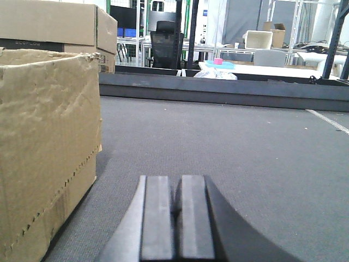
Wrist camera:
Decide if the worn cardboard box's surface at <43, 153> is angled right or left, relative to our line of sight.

right

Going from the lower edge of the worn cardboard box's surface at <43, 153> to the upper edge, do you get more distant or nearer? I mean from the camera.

nearer

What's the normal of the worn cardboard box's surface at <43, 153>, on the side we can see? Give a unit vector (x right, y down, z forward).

(1.00, 0.08, -0.03)

